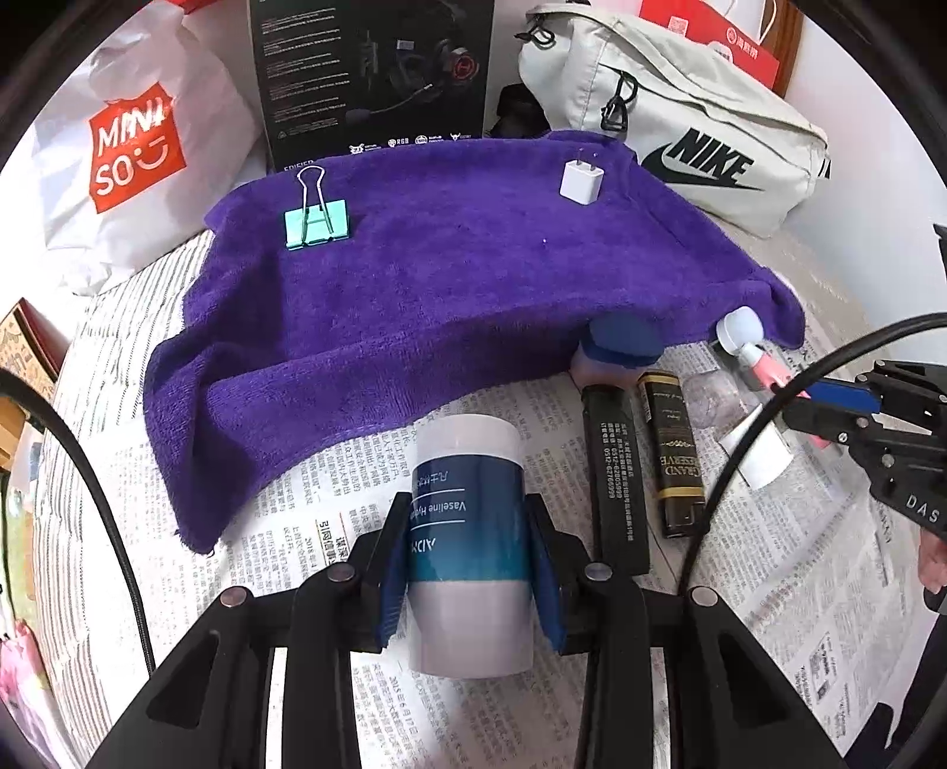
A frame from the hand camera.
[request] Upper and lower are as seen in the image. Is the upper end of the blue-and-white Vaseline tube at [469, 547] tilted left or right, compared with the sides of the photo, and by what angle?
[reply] 2 degrees left
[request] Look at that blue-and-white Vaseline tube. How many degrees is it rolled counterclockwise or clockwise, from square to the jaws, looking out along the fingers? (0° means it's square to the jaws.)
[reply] 3 degrees counterclockwise
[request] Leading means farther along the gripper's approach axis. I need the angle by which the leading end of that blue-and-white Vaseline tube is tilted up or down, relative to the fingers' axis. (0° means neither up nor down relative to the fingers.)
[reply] 46 degrees up
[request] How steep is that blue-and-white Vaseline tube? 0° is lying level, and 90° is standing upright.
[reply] 1 degree
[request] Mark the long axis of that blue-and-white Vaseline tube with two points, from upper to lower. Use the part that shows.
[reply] [464, 414] and [475, 678]
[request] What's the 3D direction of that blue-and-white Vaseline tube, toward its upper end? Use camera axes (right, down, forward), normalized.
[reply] x=-0.05, y=-0.84, z=0.54
